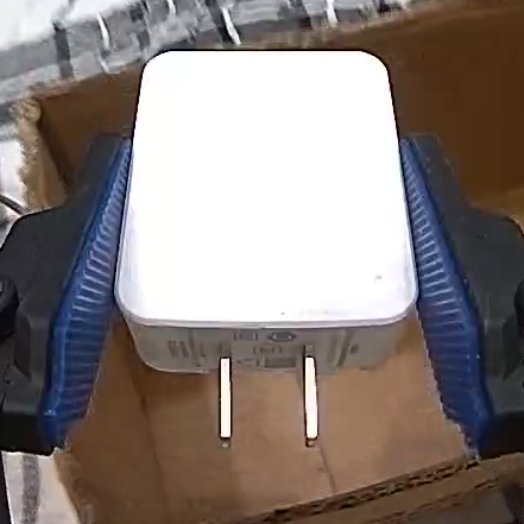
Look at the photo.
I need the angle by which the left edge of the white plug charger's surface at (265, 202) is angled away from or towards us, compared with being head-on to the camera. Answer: 0°.
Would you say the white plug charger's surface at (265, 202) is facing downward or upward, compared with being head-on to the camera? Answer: Up.
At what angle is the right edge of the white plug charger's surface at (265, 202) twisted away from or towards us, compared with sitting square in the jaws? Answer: Towards by 1°.
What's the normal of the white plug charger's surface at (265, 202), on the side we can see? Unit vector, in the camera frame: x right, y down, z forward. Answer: x=-0.01, y=-0.46, z=-0.89
